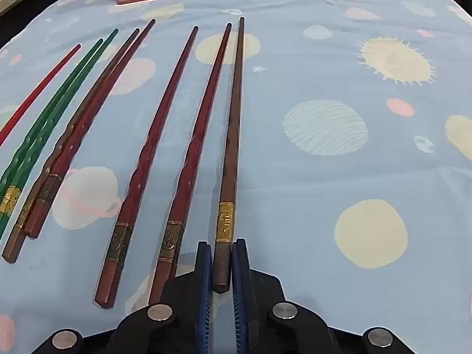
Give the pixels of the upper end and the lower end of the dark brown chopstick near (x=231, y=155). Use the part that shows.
(x=242, y=18) and (x=219, y=293)
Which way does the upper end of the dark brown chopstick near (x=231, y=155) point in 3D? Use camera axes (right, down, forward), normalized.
(0.05, -0.79, 0.61)
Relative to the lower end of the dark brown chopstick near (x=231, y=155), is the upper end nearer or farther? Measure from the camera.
farther
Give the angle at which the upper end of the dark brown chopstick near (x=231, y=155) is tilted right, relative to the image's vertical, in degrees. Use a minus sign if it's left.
5
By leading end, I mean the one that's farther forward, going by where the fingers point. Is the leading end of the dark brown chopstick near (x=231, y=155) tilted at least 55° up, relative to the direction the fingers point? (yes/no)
no
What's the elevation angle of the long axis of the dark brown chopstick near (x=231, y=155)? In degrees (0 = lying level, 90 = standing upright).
1°
